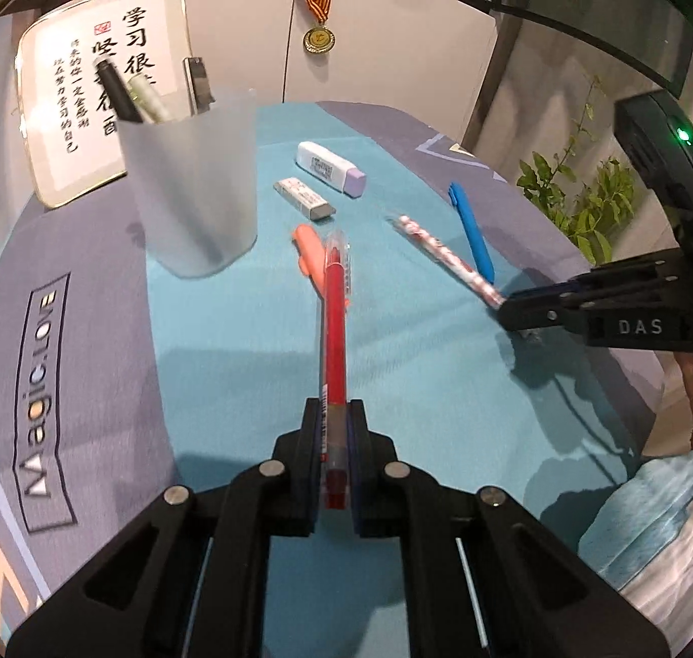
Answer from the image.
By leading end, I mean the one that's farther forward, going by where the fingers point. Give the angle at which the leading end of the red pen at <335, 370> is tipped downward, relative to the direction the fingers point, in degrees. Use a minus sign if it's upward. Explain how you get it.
Ends: upper <335, 231>; lower <335, 508>
Axis, lower to upper (right, down, forward): x=-0.02, y=-0.84, z=0.55
Fingers: x=-0.04, y=-0.26, z=0.96
Result: -42
